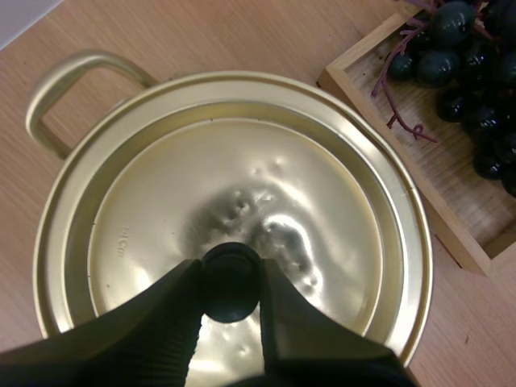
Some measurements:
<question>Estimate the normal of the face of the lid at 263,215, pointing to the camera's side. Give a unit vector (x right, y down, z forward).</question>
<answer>(-0.01, 0.04, -1.00)</answer>
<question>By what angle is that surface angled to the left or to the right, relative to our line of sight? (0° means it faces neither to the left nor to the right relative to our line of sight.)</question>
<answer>1° right.</answer>
